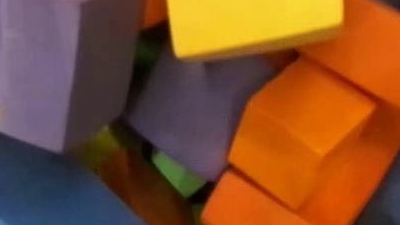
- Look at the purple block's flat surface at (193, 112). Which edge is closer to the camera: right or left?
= the right edge
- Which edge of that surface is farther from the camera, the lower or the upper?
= the lower edge
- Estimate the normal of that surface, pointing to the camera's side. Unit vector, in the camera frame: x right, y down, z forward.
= (-0.46, 0.26, -0.85)
